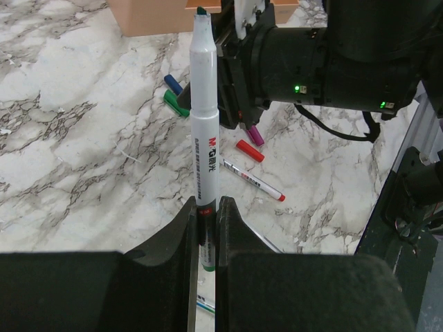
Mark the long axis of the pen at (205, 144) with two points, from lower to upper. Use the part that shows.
(209, 270) and (201, 7)
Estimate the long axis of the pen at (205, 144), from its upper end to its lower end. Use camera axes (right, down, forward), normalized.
[-0.01, 0.80, 0.60]
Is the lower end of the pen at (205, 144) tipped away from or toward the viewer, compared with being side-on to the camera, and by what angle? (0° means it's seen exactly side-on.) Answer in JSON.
{"direction": "away", "degrees": 40}
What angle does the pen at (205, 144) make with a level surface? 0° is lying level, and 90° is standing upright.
55°
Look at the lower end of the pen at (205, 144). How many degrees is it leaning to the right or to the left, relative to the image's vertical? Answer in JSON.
{"direction": "right", "degrees": 2}
